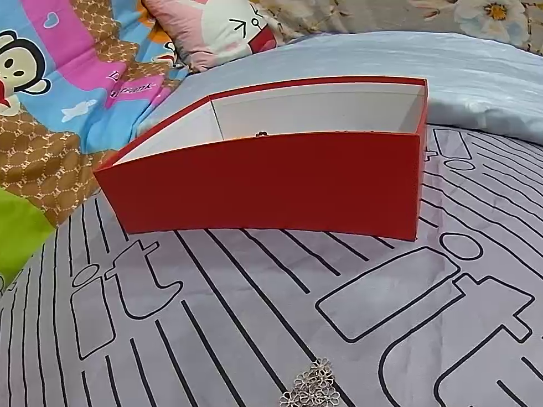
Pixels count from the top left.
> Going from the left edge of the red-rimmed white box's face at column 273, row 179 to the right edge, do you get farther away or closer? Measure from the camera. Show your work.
Normal (right, down, forward): [-0.35, 0.55, -0.75]
Result: closer
